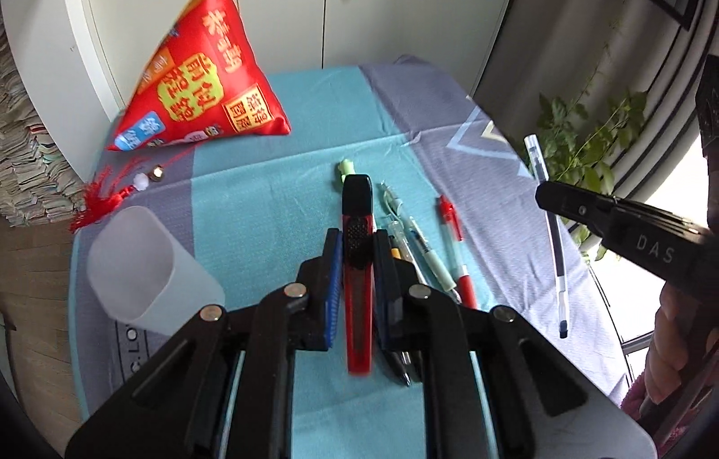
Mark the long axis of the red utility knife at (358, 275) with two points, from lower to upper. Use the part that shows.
(360, 374) and (357, 174)
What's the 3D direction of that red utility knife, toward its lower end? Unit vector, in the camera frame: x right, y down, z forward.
(0.01, 0.99, -0.15)
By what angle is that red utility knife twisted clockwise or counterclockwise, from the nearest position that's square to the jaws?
1° counterclockwise
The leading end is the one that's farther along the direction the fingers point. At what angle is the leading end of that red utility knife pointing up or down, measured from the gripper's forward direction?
53° up
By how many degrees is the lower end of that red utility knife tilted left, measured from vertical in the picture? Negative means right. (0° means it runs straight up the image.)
-1
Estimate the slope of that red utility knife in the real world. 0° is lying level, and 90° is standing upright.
18°
